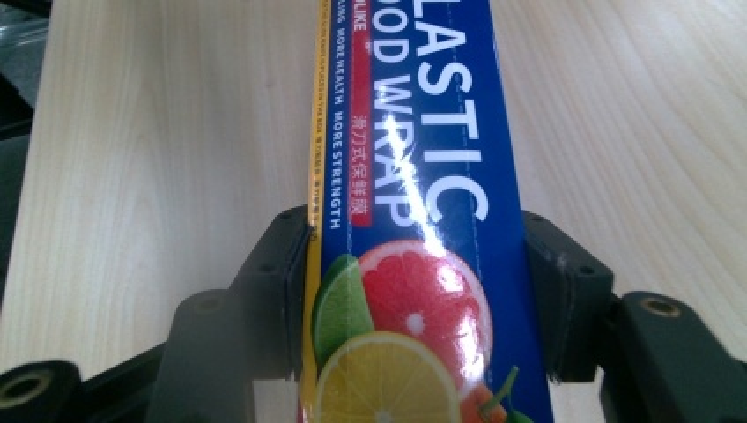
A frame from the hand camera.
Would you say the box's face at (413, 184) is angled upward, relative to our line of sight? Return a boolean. True
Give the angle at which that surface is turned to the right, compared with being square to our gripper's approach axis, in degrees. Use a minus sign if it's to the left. -4
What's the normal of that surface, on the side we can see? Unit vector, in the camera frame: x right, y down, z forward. [-0.04, -0.32, -0.95]
